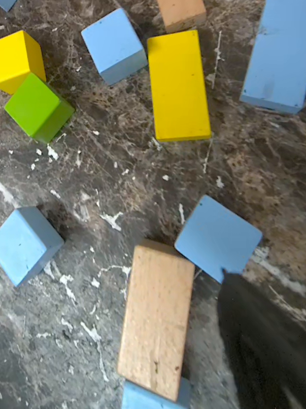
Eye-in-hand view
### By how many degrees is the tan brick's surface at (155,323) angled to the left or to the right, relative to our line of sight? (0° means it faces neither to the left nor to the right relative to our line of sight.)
7 degrees left

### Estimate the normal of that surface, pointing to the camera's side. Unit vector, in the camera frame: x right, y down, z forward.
[-0.11, 0.03, -0.99]

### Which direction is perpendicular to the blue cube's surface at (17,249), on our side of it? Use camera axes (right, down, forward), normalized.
[-0.09, 0.04, -1.00]

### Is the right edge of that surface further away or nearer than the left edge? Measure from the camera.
nearer

